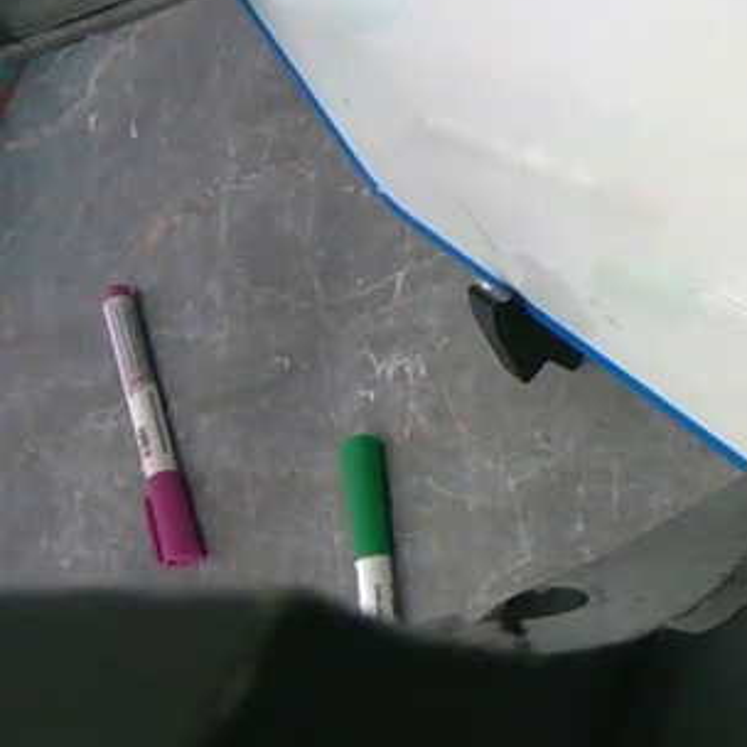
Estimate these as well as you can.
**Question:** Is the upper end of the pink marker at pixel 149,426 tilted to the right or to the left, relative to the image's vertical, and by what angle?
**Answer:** 14° left.

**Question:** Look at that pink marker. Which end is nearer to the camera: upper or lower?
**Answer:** Lower.

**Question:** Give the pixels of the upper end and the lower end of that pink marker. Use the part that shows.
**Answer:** 115,285 and 183,566

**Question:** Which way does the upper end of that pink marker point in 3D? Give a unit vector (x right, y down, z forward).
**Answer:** [-0.25, -0.80, 0.54]

